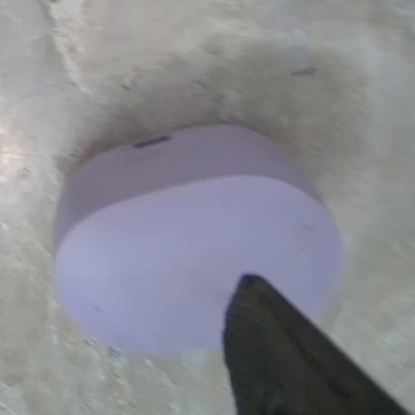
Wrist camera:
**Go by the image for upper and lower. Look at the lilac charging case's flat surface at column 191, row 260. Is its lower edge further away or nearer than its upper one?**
Further away

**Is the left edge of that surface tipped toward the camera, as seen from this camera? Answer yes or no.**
Yes

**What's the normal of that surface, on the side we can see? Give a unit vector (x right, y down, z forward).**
(0.20, 0.60, -0.77)

